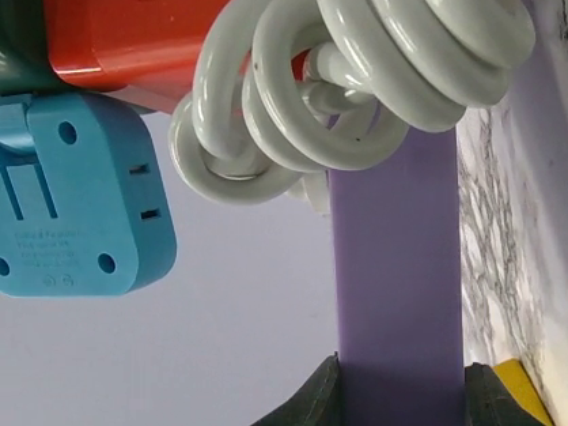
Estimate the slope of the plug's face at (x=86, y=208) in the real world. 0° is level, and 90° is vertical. 64 degrees
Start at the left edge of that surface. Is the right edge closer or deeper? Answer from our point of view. Closer
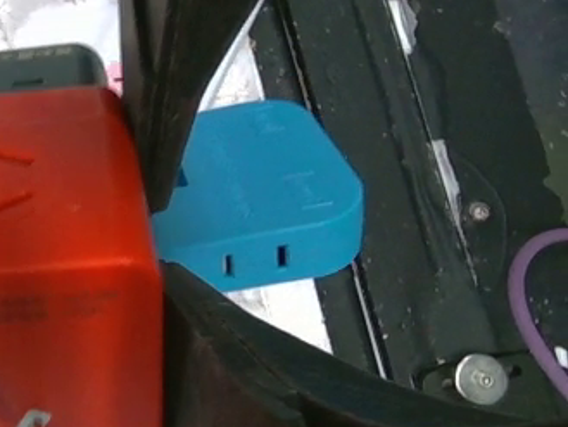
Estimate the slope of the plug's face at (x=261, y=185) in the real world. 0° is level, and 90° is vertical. 40 degrees
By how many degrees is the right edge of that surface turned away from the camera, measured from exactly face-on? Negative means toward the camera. 6
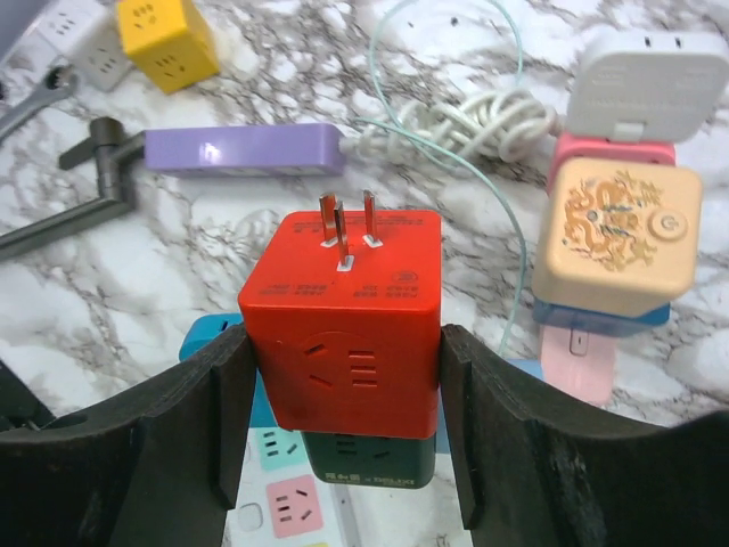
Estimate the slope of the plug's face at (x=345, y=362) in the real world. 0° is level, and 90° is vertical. 47 degrees
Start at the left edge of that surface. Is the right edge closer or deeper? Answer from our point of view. Closer
